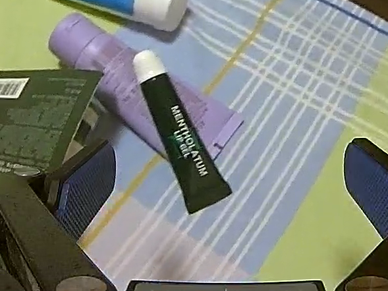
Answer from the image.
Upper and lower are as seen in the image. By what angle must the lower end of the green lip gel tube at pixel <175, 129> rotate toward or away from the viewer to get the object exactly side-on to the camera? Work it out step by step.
Ends: lower <211, 205>; upper <140, 51>
Axis, upper to lower (right, down, forward): (0.42, 0.91, 0.05)
Result: 0 degrees
